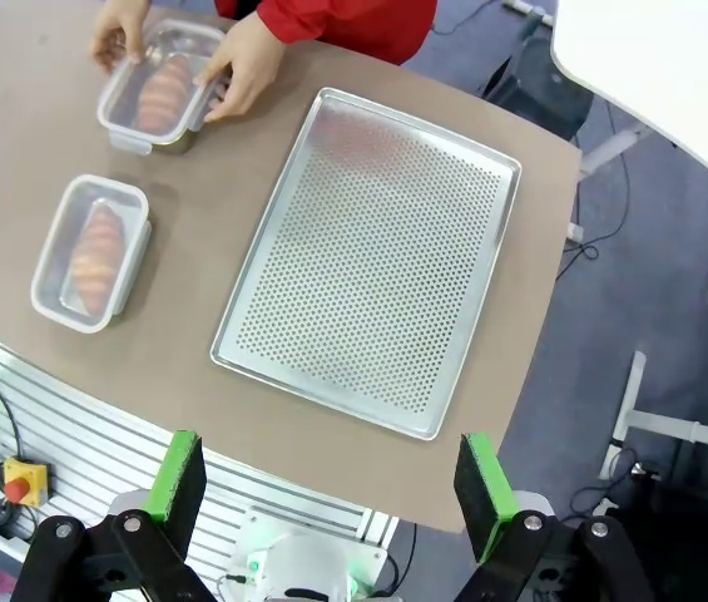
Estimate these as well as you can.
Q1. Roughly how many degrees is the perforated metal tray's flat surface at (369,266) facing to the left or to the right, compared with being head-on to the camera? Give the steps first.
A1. Normal (right, down, forward): (0.07, -0.10, -0.99)
Result: 6° right

